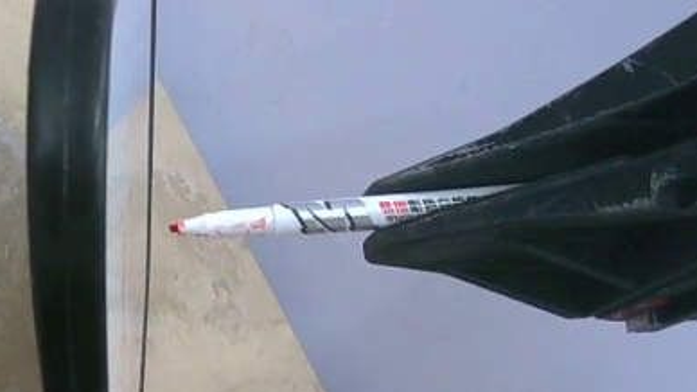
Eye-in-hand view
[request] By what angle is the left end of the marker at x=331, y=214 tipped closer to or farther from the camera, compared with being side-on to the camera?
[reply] 12° closer
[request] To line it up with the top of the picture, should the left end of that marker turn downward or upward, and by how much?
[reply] turn it 6° up
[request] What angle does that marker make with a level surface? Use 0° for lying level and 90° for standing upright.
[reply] 54°
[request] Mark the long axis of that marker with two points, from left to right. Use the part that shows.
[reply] x=170, y=232 and x=512, y=194
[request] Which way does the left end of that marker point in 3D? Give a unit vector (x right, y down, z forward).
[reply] x=-0.97, y=0.07, z=-0.23
